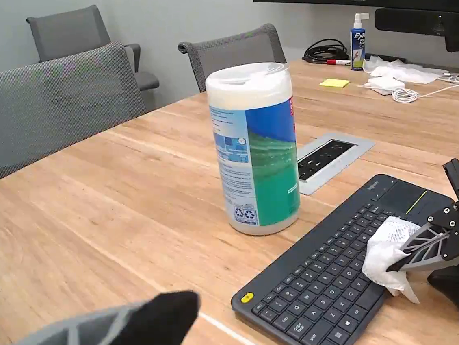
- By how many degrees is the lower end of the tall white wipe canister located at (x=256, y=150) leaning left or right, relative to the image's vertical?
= 6 degrees right.
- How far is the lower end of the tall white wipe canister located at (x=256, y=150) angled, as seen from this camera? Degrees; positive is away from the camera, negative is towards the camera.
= 24
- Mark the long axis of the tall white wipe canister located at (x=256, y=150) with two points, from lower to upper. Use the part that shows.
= (x=265, y=234) and (x=247, y=63)
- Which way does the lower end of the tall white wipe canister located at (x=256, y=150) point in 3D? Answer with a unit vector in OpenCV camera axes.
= (0.12, 0.89, 0.44)
